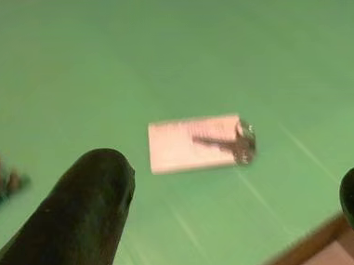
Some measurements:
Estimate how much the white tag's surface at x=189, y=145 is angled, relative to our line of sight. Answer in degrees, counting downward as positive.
-42
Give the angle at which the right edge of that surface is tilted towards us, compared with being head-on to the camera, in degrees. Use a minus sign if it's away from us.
4
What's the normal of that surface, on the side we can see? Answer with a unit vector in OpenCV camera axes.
(-0.07, -0.69, -0.72)
